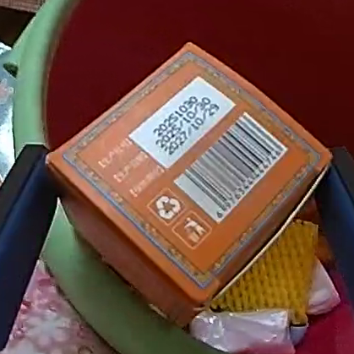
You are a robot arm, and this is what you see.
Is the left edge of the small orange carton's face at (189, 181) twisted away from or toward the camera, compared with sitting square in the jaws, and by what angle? Toward the camera by 5°.
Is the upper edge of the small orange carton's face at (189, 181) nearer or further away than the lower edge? Further away.
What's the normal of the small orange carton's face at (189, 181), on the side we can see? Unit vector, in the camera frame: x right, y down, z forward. x=0.08, y=-0.34, z=-0.94
